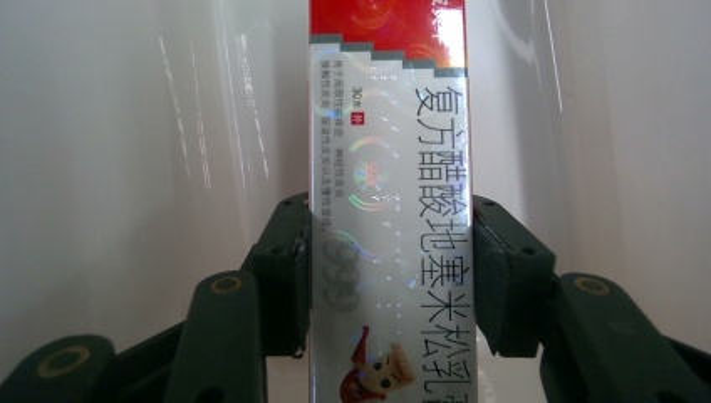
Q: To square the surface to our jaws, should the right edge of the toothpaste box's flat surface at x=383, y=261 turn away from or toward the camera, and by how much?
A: Turn it 3° away from the camera
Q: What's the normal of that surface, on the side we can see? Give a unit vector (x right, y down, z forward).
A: (-0.05, -0.09, -1.00)
